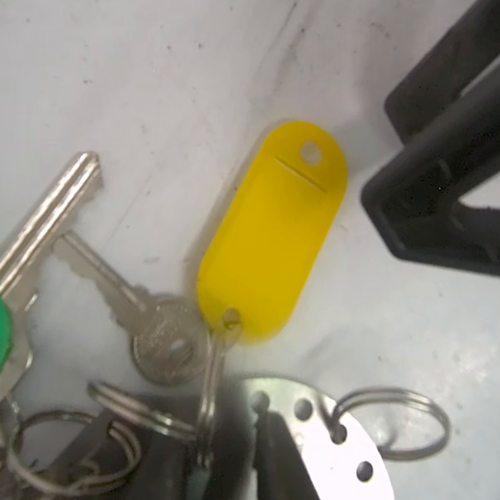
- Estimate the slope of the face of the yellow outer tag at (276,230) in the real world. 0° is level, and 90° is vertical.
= 2 degrees
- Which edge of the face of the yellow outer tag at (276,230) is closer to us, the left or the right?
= the left edge
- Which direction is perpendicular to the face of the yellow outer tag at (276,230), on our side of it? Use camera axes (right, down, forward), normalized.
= x=0.22, y=-0.01, z=-0.98
